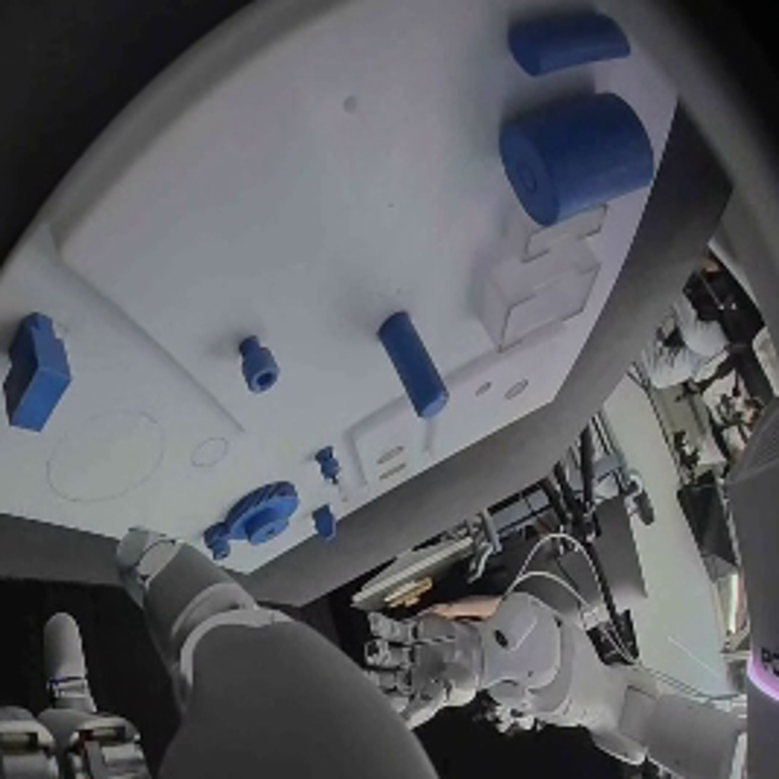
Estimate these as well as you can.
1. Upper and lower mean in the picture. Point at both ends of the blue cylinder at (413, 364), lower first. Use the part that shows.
(436, 411) and (389, 317)
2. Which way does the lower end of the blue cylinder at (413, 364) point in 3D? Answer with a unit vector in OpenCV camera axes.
x=0.46, y=0.81, z=-0.37
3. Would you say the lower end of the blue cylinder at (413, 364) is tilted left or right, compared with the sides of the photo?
Right.
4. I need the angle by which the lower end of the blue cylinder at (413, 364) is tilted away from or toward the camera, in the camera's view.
Toward the camera by 22°.
